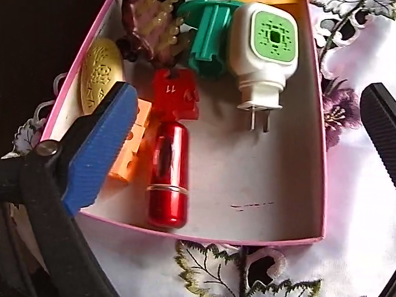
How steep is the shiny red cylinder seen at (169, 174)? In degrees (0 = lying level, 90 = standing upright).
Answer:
1 degree.
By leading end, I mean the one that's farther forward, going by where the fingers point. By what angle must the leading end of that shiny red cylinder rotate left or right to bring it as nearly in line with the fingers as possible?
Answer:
Turn it 6 degrees right.
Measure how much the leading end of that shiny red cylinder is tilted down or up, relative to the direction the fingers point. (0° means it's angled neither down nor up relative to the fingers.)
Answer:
24 degrees up.
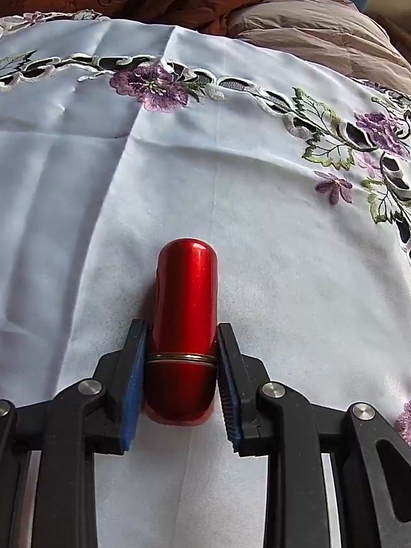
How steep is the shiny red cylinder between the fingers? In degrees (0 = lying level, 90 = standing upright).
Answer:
2 degrees.
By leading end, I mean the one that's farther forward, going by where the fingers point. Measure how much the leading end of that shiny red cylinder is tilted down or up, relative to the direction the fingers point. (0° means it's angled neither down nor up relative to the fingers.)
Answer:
50 degrees up.
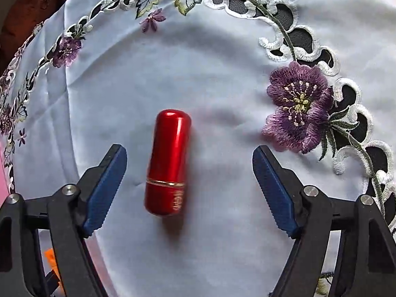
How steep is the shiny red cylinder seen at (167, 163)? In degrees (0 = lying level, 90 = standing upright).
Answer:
2 degrees.
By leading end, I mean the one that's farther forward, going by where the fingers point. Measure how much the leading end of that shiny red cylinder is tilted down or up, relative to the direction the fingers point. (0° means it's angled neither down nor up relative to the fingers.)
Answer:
57 degrees up.
